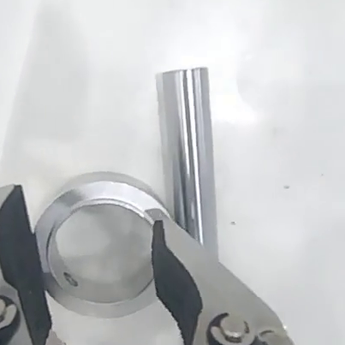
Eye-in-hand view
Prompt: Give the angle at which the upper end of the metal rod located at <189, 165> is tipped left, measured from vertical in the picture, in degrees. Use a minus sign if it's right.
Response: 7

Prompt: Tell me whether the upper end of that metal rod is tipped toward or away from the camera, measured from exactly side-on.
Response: toward

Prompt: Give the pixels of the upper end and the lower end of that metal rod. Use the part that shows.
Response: <178, 69> and <200, 256>

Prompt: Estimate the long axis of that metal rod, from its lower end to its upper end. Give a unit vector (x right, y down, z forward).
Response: x=-0.14, y=-0.97, z=-0.19

